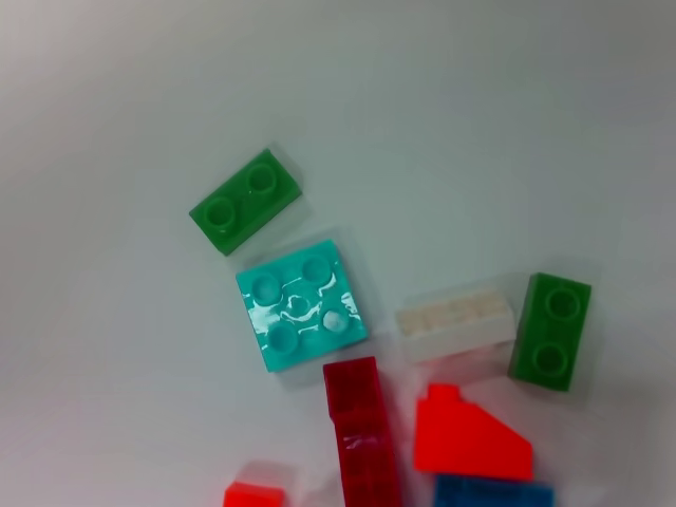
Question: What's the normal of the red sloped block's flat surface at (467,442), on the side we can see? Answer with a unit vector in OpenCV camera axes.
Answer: [-0.06, -0.13, -0.99]

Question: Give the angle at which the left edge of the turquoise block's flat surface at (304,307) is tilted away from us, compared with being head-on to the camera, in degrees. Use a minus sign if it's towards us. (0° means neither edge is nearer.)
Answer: 6

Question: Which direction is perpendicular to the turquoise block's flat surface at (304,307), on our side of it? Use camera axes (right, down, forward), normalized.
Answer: [-0.05, -0.17, -0.98]

